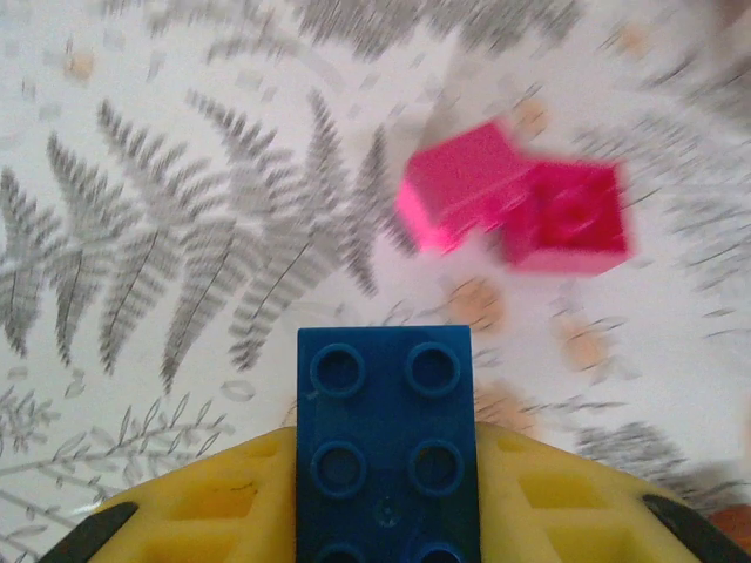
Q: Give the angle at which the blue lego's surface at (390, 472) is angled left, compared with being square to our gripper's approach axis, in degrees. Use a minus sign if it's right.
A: -2
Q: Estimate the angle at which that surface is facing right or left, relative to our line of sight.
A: 2° right
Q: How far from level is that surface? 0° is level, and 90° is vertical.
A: 8°
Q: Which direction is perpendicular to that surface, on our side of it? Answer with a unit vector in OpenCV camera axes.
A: (0.00, -0.17, -0.99)
